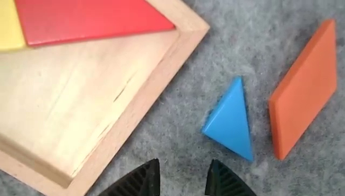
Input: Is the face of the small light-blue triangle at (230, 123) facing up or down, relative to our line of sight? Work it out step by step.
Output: Normal (right, down, forward): x=0.03, y=0.15, z=-0.99
Result: down
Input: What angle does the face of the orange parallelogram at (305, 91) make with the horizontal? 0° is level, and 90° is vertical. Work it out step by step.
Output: Normal (right, down, forward): x=0.11, y=0.16, z=-0.98
Up: x=0.06, y=0.14, z=-0.99
Result: 3°
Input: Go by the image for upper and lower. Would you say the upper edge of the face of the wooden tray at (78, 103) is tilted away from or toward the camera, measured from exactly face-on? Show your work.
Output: Normal (right, down, forward): x=0.05, y=0.15, z=-0.99
Result: toward
